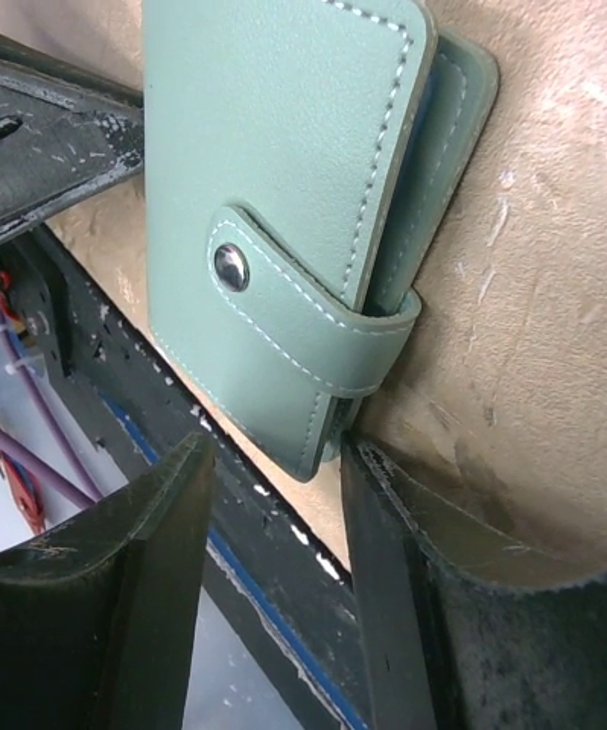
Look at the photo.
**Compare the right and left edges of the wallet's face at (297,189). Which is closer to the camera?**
the right edge

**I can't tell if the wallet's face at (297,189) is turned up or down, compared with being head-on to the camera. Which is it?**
down

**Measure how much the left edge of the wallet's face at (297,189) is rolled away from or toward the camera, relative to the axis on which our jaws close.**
48° away from the camera

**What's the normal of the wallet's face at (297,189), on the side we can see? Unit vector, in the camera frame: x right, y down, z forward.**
[-0.73, 0.38, -0.57]

